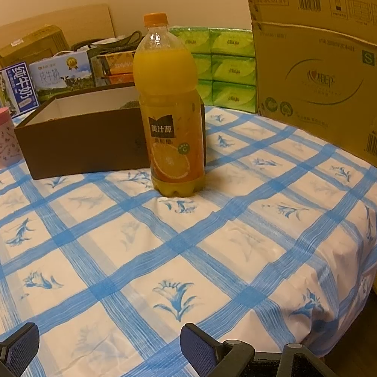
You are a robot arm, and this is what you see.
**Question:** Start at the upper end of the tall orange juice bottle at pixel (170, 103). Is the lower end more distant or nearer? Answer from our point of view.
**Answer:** more distant

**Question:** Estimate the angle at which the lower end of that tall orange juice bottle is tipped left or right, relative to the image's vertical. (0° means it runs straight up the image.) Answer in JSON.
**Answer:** {"direction": "right", "degrees": 9}

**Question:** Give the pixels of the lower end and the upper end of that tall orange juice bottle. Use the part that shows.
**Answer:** (180, 196) and (153, 13)

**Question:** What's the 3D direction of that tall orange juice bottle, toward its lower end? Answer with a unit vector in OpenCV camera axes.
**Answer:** (0.05, 0.90, 0.44)

